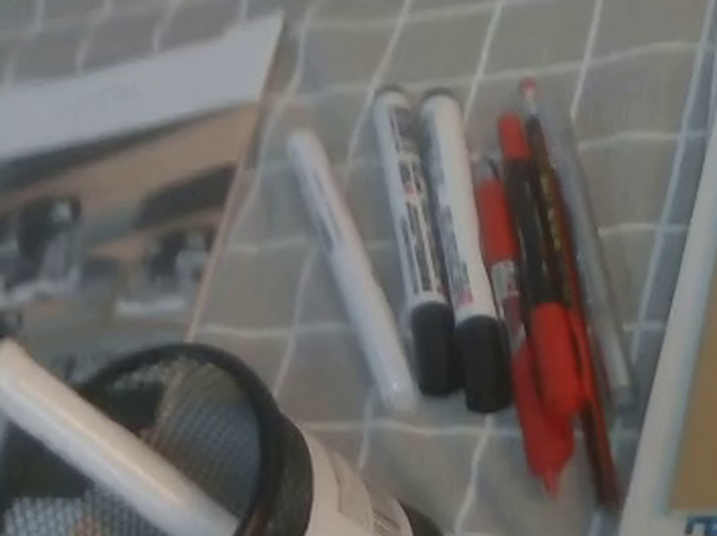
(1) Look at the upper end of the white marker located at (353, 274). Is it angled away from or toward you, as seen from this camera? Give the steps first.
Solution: Ends: upper (296, 130); lower (407, 410)
Axis, lower to upper (right, down, forward): x=-0.25, y=-0.67, z=0.70
Result: Away.
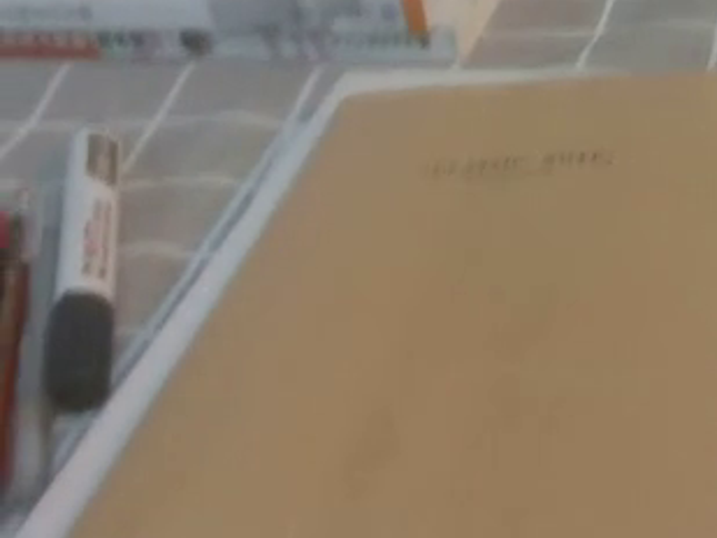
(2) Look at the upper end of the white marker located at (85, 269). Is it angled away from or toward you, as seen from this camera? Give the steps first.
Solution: Ends: upper (95, 131); lower (75, 409)
Axis, lower to upper (right, down, forward): x=-0.10, y=-0.56, z=0.83
Result: Away.
